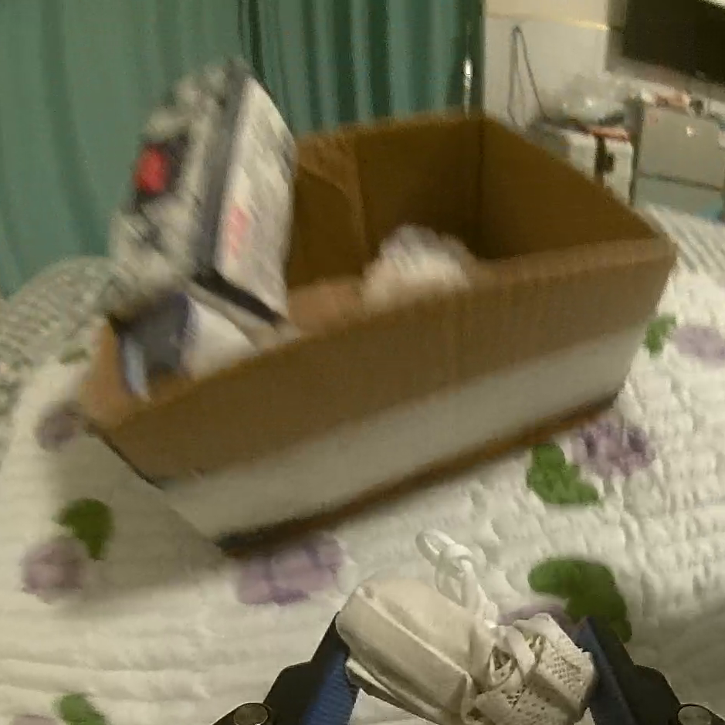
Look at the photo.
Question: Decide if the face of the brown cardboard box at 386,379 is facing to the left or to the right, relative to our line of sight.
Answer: Right.

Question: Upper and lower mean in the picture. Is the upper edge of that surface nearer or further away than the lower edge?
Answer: Nearer.

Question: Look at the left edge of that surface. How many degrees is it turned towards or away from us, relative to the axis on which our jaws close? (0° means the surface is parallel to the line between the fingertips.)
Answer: 26° towards.

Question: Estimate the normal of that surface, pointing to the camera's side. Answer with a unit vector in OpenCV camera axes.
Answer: (0.31, 0.61, -0.73)

